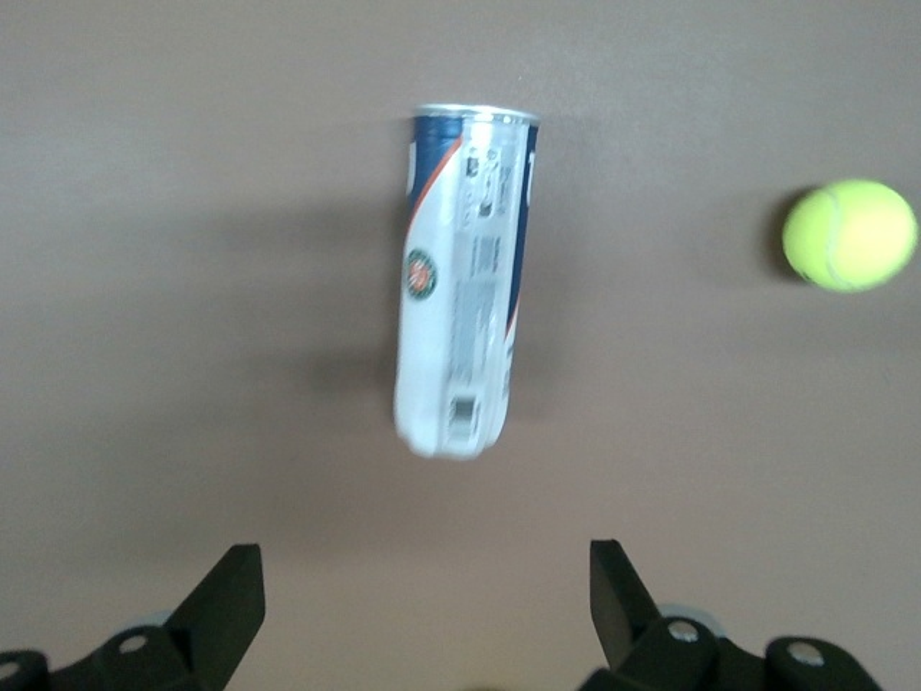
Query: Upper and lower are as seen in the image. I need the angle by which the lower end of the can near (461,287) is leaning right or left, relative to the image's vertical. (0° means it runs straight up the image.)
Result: left by 2 degrees
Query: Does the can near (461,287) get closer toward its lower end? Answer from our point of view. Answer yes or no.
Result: no
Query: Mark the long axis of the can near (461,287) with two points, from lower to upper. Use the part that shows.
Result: (455,458) and (469,105)
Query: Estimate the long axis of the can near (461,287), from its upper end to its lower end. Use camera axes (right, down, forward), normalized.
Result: x=-0.04, y=0.97, z=0.26
